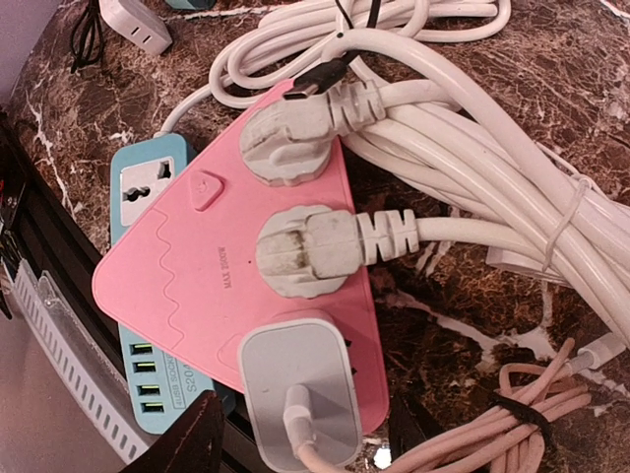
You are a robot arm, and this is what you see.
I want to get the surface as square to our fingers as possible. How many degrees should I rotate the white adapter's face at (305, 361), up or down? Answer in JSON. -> {"turn": "down", "degrees": 36}
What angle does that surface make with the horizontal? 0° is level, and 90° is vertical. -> 16°.
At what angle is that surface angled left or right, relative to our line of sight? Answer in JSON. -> {"direction": "left", "degrees": 3}
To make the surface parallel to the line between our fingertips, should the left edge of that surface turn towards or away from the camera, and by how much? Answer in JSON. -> {"turn": "towards", "degrees": 3}
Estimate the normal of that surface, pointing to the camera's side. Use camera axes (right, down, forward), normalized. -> [-0.03, -0.19, -0.98]
